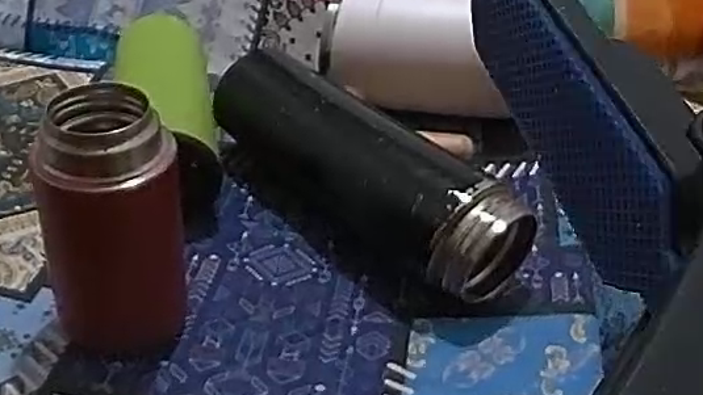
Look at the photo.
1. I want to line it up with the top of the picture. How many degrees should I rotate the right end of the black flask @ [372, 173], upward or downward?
Turn it upward by 34°.
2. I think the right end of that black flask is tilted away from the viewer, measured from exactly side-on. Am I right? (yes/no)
No.
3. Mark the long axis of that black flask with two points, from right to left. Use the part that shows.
[519, 268] and [227, 70]
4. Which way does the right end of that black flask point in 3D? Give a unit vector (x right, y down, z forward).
(0.64, 0.51, -0.57)
